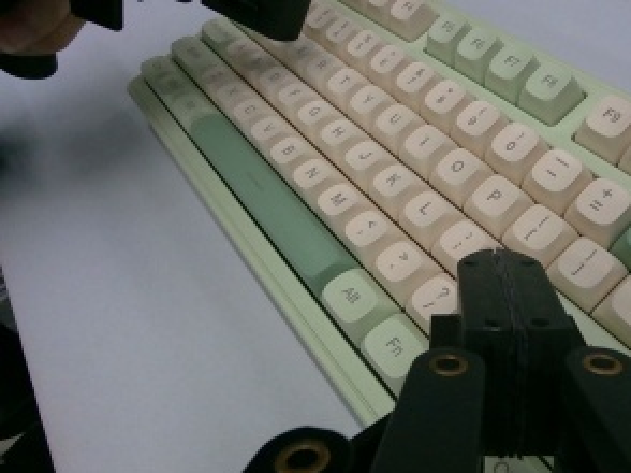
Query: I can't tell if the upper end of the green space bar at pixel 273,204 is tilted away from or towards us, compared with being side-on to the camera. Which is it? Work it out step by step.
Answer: Ends: upper 199,119; lower 338,278
Axis, lower to upper (right, down, forward): [-0.48, -0.55, 0.68]
Result: Away.
